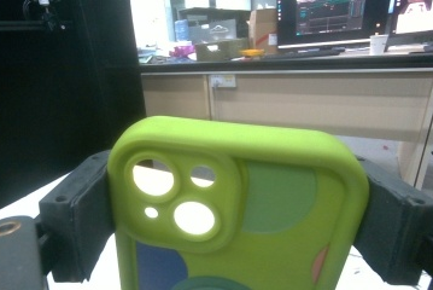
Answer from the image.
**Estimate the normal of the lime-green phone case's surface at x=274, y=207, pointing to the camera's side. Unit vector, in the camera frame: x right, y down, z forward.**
[-0.05, 0.30, -0.95]

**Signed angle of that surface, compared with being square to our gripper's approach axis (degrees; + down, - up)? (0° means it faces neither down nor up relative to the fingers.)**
0

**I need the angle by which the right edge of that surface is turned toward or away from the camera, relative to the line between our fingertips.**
Toward by 7 degrees.

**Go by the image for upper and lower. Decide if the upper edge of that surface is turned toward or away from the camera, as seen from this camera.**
Toward.

